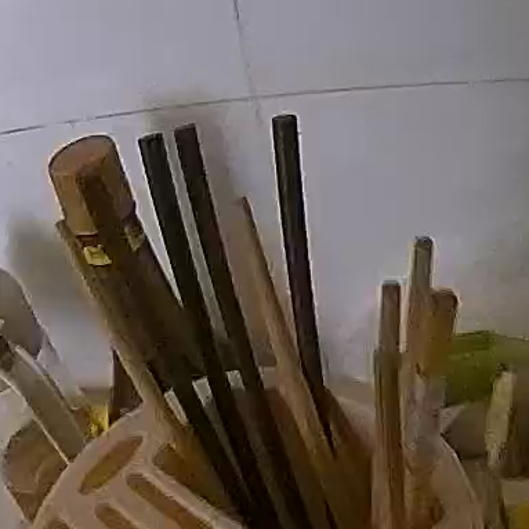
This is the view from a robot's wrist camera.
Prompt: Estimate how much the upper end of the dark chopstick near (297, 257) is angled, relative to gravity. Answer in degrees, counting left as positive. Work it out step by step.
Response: Ends: upper (283, 113); lower (317, 401)
Axis, lower to upper (right, down, forward): [-0.13, -0.91, -0.40]
Up: [-0.25, -0.78, -0.58]
Result: -8

